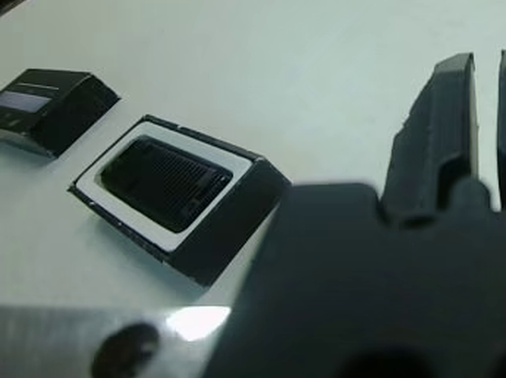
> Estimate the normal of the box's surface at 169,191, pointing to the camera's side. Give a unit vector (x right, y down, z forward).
(-0.59, -0.56, -0.58)
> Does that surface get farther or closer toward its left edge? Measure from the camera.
Farther.
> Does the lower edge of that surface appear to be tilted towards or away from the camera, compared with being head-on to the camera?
Towards.
